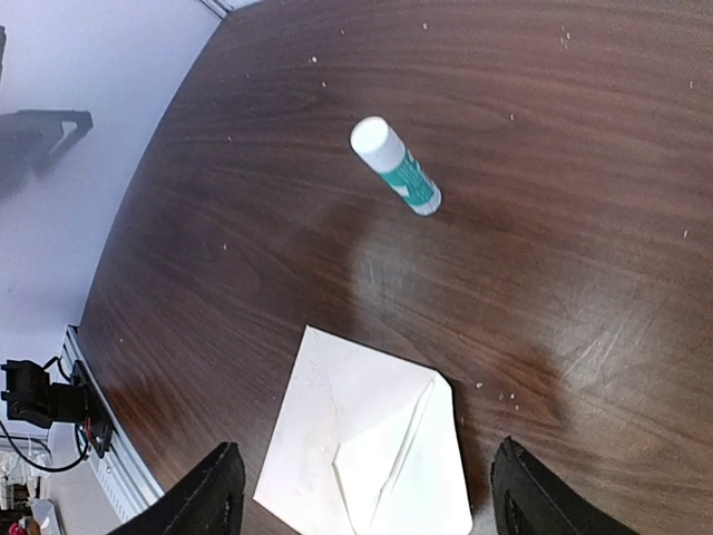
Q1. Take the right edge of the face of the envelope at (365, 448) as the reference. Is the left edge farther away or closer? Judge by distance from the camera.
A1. Farther away.

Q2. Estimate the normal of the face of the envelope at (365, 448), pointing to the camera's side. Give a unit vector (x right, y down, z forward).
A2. (-0.51, -0.27, -0.81)

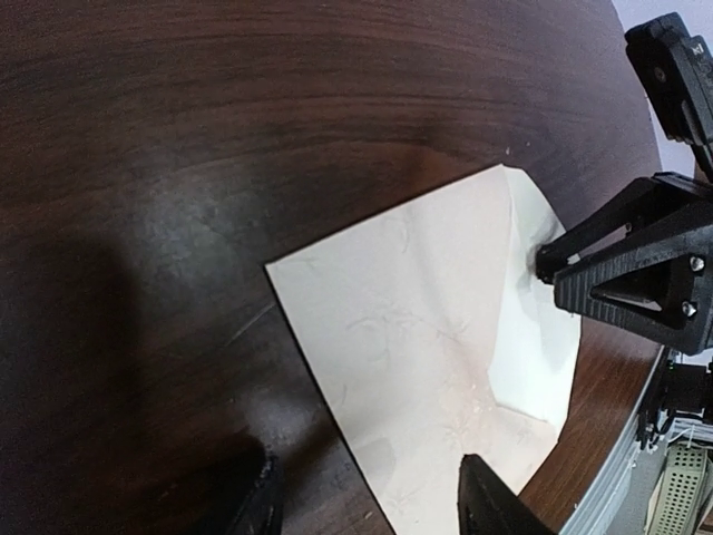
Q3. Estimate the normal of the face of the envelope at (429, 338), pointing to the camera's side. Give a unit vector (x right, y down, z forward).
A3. (0.54, -0.03, -0.84)

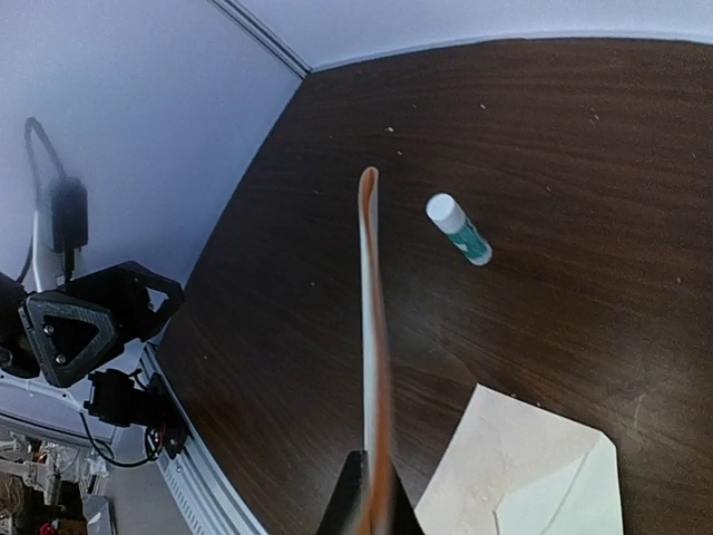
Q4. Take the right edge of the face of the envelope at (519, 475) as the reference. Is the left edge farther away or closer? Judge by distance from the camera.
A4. Farther away.

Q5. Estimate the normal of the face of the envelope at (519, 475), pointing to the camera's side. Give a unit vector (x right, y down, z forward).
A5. (-0.62, -0.41, -0.67)

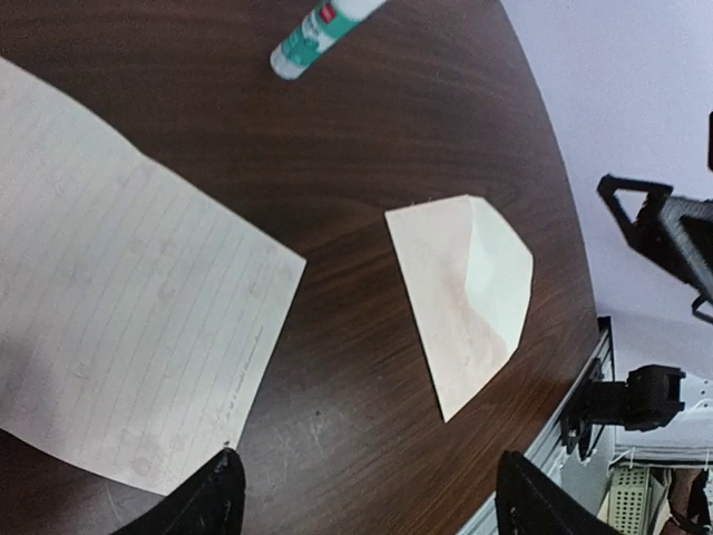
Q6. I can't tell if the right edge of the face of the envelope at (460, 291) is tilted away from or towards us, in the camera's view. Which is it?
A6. Away.

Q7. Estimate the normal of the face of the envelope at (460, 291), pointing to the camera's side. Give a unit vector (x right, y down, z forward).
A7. (0.60, -0.16, -0.78)

